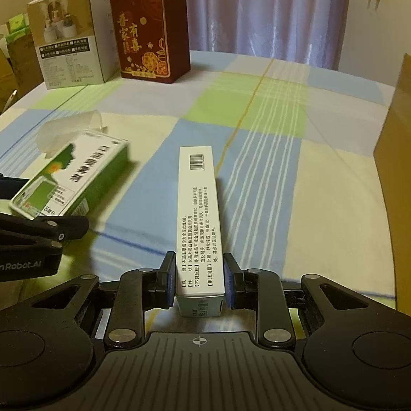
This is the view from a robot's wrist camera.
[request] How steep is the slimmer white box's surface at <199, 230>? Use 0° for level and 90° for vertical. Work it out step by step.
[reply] Normal (right, down, forward): (-0.05, -0.63, -0.77)
Up: (-0.02, -0.64, -0.77)
Result: 2°.
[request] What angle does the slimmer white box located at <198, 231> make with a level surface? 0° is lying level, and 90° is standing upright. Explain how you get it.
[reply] Ends: upper <196, 146>; lower <201, 316>
Axis, lower to upper (right, down, forward): (-0.04, -0.77, 0.63)
Up: (-0.02, -0.64, -0.77)
Result: 1°.
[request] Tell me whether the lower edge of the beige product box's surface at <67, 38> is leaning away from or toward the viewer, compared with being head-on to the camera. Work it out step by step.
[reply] Normal (right, down, forward): (-0.11, 0.76, -0.64)
Result: Away.
